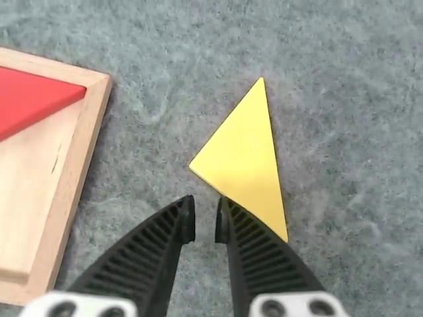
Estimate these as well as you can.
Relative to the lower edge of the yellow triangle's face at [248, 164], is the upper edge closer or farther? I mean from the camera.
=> Farther.
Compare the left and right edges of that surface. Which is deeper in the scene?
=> Right.
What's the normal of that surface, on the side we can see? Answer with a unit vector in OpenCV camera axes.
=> x=0.11, y=-0.20, z=-0.97
